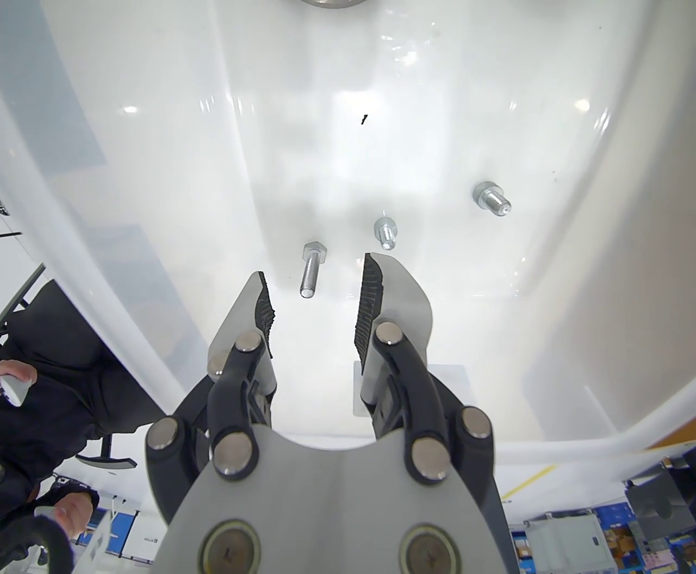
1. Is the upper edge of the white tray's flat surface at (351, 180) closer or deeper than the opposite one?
closer
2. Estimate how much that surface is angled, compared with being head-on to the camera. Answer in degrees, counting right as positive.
-1
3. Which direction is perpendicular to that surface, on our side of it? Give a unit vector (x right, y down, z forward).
[-0.04, 0.64, -0.77]
